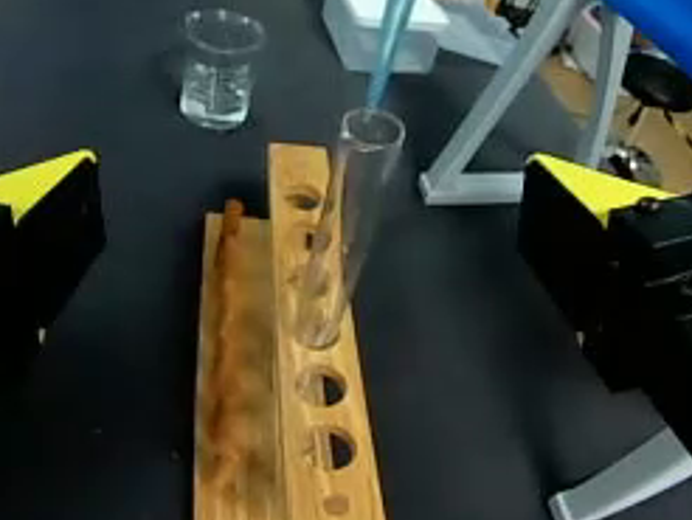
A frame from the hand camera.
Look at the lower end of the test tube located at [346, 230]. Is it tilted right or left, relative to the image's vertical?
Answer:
left
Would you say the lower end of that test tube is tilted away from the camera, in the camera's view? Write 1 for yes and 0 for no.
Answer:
1
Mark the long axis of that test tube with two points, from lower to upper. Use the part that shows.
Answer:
[305, 346] and [383, 111]
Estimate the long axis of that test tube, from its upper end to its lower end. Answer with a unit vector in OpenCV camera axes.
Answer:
x=-0.20, y=0.60, z=0.77
